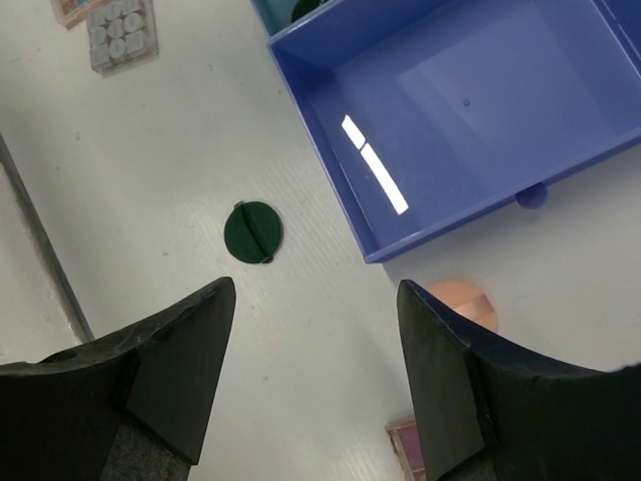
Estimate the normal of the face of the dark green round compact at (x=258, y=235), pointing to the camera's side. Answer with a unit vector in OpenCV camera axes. x=-0.29, y=-0.10, z=-0.95
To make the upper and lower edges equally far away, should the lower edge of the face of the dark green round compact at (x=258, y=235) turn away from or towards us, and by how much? Turn it away from us by 7 degrees
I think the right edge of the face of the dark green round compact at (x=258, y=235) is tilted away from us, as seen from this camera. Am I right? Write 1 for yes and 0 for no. 0
